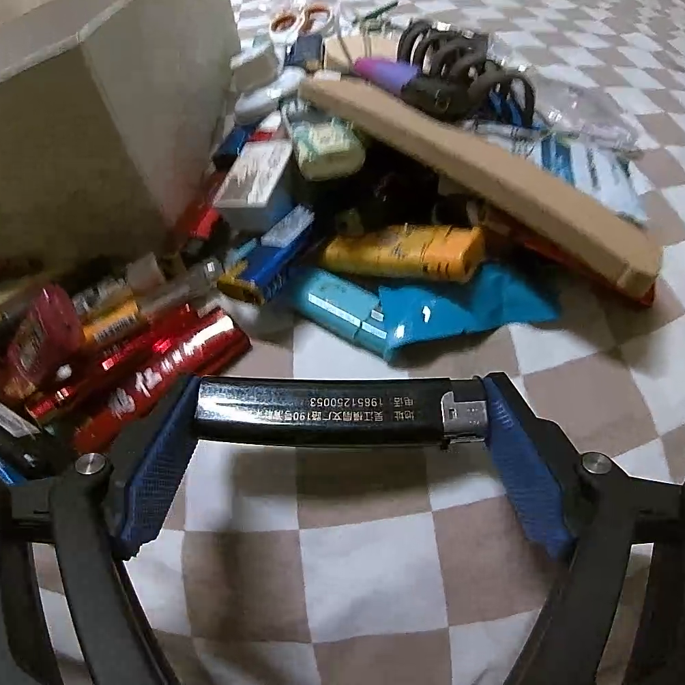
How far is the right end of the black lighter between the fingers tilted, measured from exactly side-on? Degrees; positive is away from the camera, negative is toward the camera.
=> -1
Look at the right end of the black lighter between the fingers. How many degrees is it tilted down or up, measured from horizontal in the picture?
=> 0°
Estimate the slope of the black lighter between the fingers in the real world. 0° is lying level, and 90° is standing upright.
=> 7°
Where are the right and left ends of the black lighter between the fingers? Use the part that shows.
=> [491, 409] and [192, 409]
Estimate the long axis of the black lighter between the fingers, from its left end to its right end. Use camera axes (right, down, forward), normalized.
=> x=1.00, y=0.00, z=-0.02
